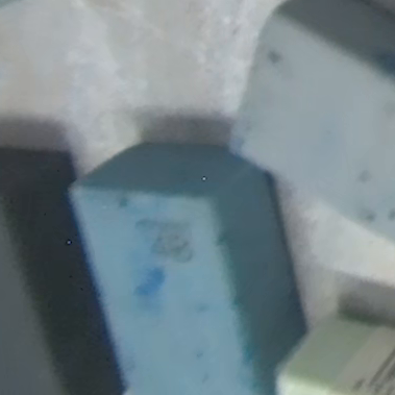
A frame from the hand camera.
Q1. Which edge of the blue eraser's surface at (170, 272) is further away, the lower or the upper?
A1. the lower edge

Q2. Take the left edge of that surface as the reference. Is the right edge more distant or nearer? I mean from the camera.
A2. nearer

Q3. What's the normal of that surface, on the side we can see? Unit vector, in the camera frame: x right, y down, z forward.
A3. x=-0.68, y=0.54, z=-0.50

